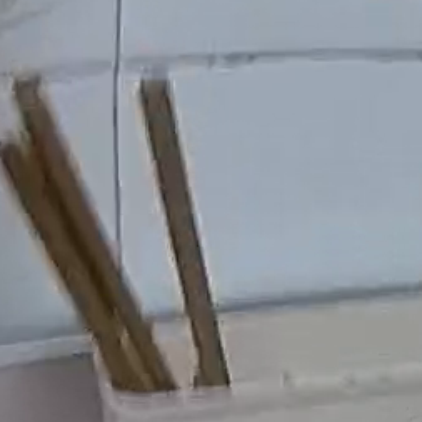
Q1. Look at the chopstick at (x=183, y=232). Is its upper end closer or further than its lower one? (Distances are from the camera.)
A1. closer

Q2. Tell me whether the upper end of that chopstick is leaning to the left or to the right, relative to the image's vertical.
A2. to the left

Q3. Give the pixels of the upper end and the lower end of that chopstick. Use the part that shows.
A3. (x=152, y=76) and (x=219, y=389)

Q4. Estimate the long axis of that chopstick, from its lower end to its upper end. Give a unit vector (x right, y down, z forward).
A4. (-0.17, -0.82, -0.54)

